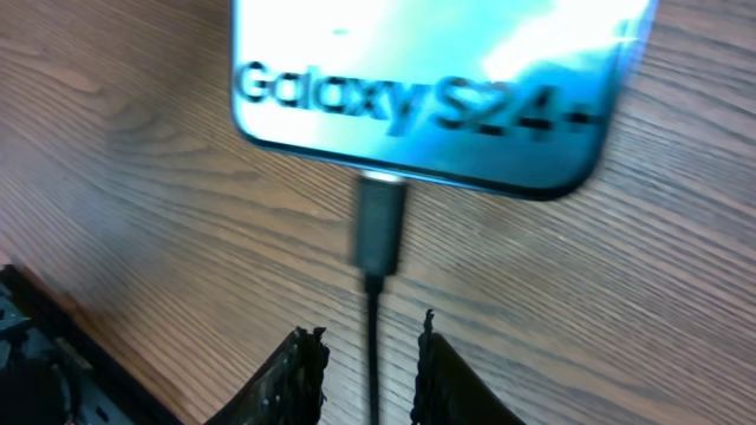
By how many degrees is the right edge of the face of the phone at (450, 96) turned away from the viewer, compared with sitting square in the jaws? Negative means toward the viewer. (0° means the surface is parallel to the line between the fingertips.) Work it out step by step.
Normal (right, down, forward): x=-0.38, y=0.24, z=-0.89
Line between the fingertips: x=1.00, y=0.01, z=0.00
Result: -23

